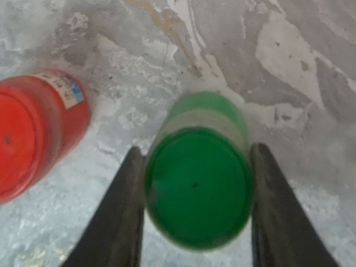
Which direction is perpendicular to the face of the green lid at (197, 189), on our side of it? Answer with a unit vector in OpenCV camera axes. x=-0.15, y=0.26, z=-0.95
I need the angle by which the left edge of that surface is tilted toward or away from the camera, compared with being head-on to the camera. 6 degrees away
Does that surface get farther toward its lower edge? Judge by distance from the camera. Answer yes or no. yes
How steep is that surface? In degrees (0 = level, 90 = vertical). 1 degree
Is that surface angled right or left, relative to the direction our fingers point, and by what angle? 6 degrees left
